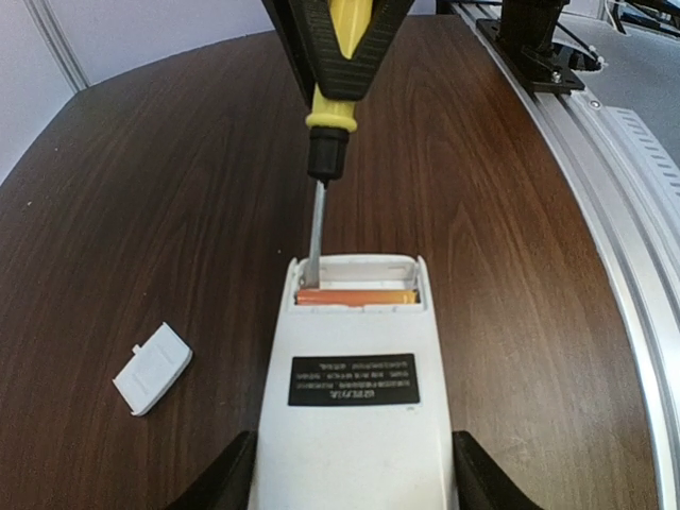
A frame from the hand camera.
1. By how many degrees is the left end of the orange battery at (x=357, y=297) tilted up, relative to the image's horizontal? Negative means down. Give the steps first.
Ends: left (x=296, y=297); right (x=417, y=297)
Result: 0
